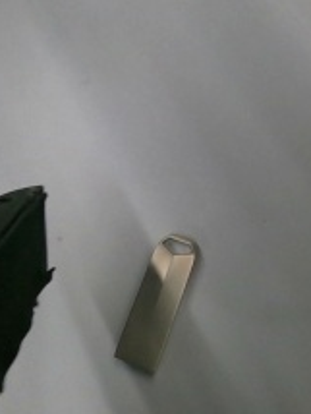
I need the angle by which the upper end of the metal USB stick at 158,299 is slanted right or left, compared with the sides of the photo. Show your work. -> Ends: upper 181,235; lower 133,368
Result: 20° right
